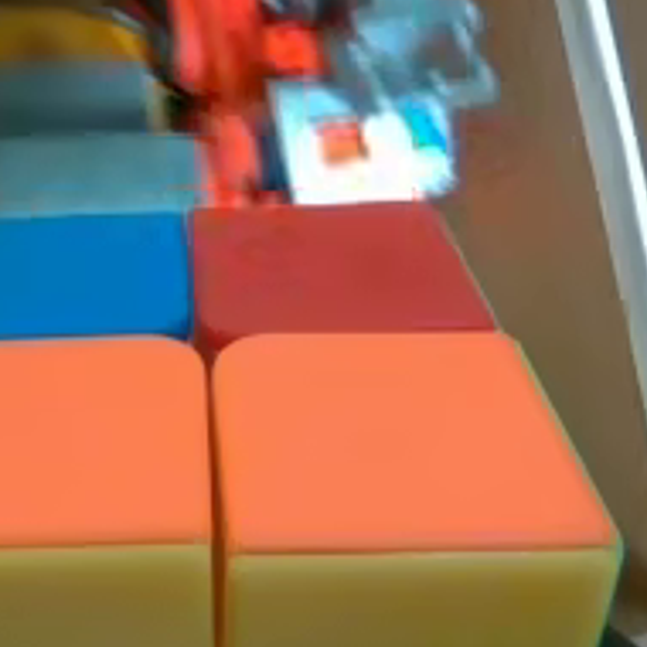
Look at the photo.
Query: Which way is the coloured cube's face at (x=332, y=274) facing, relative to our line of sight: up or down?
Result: Up.
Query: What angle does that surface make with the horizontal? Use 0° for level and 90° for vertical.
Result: 61°.
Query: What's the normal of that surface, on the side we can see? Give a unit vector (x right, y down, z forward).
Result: x=0.06, y=-0.84, z=-0.54
